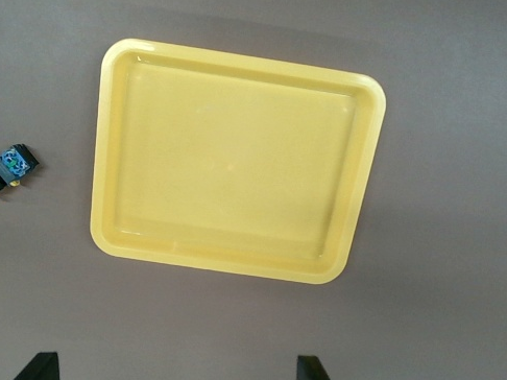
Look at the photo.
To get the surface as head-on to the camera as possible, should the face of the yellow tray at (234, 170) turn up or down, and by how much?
Turn it 10 degrees up.
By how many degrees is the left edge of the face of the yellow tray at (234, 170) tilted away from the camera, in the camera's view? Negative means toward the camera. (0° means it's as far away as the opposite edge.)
-3
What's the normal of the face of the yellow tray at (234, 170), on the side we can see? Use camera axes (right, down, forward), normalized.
[0.10, 0.21, -0.97]
